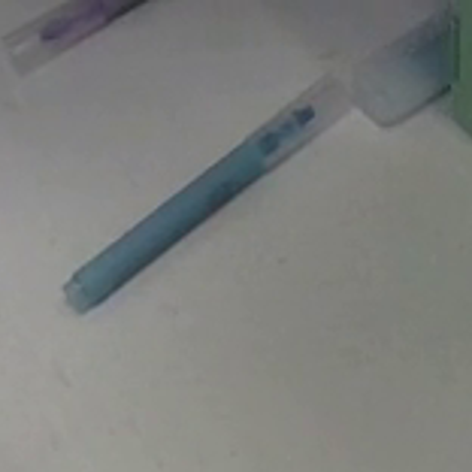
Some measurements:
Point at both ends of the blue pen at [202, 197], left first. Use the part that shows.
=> [68, 301] and [345, 86]
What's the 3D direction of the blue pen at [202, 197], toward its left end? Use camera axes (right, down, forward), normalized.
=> x=-0.75, y=0.54, z=-0.38
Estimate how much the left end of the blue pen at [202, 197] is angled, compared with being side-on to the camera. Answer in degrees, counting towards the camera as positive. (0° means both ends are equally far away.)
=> 22
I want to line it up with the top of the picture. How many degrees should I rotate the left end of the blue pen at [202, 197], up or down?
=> turn it up by 38°
